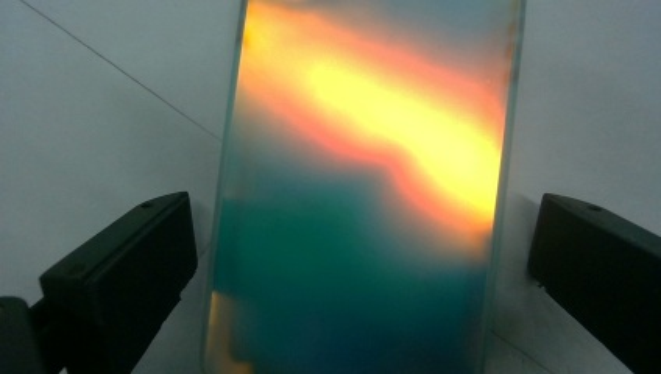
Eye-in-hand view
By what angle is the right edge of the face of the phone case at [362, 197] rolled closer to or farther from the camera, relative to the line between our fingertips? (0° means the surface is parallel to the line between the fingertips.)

4° closer to the camera

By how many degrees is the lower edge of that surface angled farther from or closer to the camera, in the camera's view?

0°

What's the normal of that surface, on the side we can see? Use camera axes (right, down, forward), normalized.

(-0.06, -0.03, -1.00)

